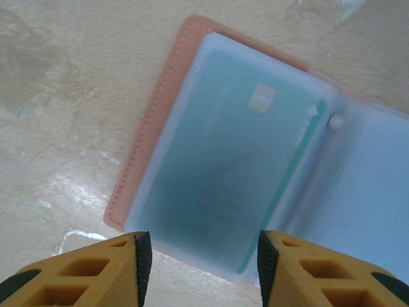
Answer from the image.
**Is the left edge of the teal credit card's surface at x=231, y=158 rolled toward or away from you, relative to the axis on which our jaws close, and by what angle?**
2 degrees away

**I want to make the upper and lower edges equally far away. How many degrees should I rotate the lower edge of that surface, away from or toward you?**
turn it 8 degrees toward me

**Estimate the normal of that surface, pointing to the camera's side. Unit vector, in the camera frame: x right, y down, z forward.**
(-0.05, 0.12, -0.99)

